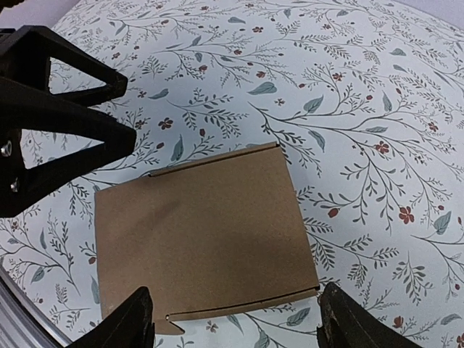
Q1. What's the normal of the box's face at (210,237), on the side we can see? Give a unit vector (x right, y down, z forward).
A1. [-0.15, -0.38, -0.91]

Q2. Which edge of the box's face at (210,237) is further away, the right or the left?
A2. left

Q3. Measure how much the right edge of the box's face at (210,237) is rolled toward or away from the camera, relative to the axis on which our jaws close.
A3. 7° toward

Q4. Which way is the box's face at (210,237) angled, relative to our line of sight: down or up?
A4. up

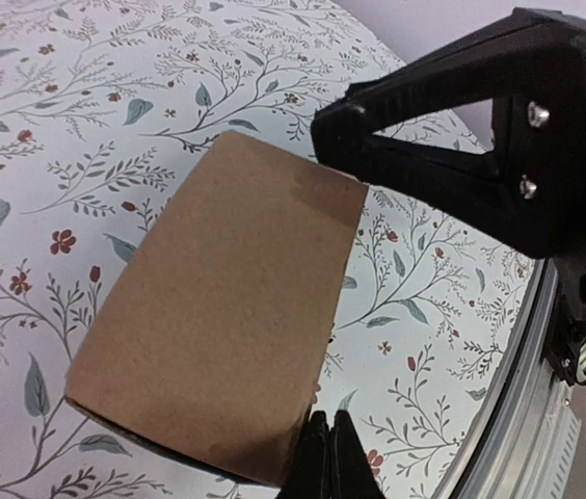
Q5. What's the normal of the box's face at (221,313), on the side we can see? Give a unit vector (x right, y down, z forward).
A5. [0.25, -0.52, -0.82]

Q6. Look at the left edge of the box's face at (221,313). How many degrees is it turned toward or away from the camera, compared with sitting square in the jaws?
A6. 20° toward

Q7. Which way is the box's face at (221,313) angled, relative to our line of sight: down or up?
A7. up

